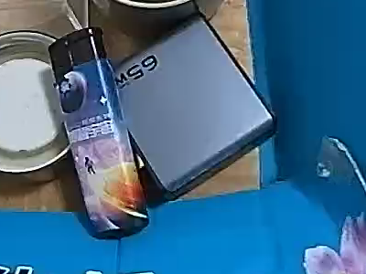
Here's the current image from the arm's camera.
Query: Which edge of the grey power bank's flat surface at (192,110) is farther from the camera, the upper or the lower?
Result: Upper.
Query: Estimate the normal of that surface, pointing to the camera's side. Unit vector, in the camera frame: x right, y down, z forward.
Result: x=-0.02, y=-0.13, z=-0.99
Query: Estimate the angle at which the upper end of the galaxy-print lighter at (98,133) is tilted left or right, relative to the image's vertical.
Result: Left by 14 degrees.
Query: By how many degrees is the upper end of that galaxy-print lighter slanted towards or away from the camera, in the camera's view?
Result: Away by 4 degrees.
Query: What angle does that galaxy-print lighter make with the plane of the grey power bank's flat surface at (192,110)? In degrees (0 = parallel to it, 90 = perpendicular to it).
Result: 6 degrees.
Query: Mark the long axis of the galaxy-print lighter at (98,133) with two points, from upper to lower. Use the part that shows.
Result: (74,30) and (124,237)
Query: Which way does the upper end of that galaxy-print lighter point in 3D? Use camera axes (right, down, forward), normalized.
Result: x=-0.25, y=-0.97, z=0.02
